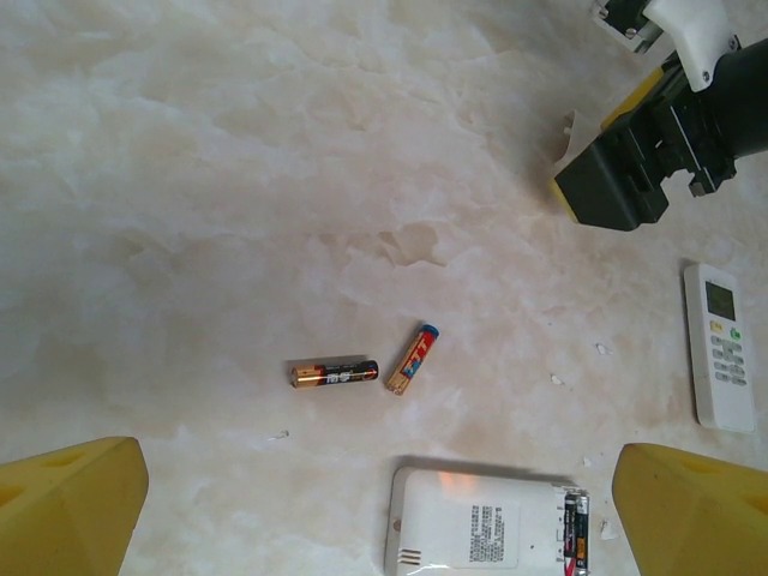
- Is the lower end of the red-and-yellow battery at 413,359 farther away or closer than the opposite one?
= Closer.
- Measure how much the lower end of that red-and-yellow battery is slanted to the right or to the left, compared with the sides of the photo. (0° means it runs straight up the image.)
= Left by 31°.
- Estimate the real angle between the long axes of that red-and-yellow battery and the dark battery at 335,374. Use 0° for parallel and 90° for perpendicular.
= 48°.
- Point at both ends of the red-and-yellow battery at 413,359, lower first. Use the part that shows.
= 392,392 and 433,326
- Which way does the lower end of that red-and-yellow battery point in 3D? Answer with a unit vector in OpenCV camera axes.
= x=-0.51, y=0.73, z=-0.44
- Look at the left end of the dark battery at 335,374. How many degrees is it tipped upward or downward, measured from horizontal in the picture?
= Down by 6°.
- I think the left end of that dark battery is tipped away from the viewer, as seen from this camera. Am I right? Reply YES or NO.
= NO
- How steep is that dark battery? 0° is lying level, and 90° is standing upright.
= 1°.
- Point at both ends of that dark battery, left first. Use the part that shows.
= 291,378 and 378,370
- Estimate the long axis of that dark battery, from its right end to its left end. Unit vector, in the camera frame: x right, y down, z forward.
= x=-0.89, y=0.01, z=-0.45
